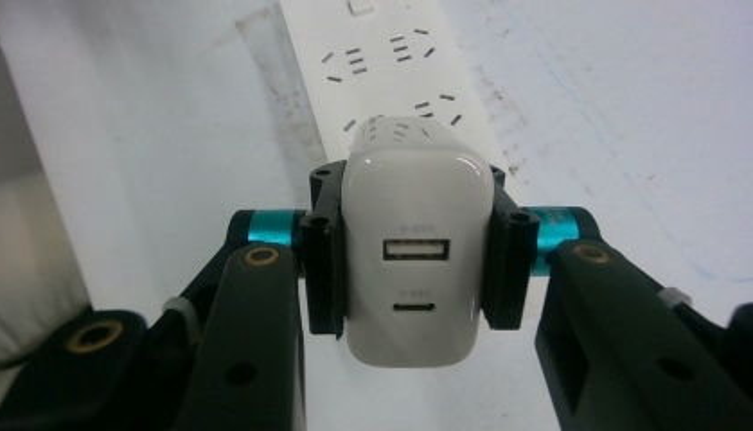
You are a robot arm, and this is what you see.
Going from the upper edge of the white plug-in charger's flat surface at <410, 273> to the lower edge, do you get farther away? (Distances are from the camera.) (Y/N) Y
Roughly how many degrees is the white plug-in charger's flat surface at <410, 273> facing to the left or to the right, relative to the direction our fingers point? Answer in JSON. {"direction": "left", "degrees": 1}
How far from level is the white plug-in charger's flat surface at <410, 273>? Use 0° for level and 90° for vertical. 34 degrees.
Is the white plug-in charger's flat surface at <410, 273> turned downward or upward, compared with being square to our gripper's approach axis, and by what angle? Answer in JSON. {"direction": "down", "degrees": 4}
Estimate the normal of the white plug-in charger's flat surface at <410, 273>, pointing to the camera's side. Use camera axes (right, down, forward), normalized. x=0.00, y=0.37, z=-0.93
